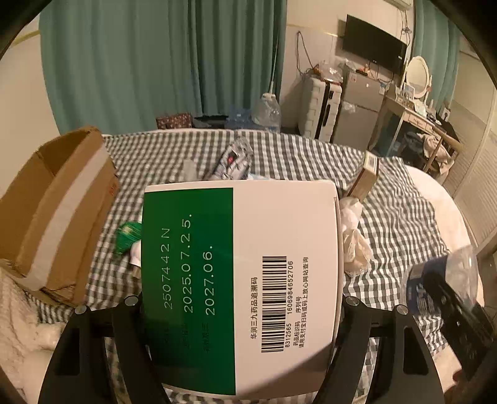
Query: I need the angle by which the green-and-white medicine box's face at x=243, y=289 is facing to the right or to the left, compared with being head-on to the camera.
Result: 2 degrees left
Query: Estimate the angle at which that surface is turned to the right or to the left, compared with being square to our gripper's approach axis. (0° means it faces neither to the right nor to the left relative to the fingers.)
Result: 4 degrees left
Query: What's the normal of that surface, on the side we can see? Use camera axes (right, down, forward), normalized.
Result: [-0.01, -0.21, -0.98]
